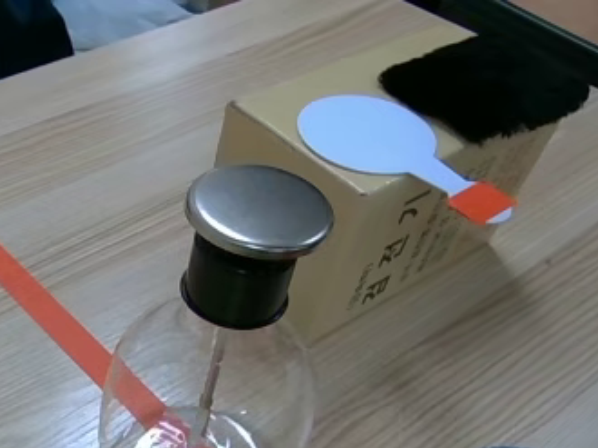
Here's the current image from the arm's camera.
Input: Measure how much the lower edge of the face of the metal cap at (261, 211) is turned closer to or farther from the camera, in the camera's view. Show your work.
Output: Normal (right, down, forward): x=0.23, y=-0.79, z=-0.57
Result: closer to the camera by 55°
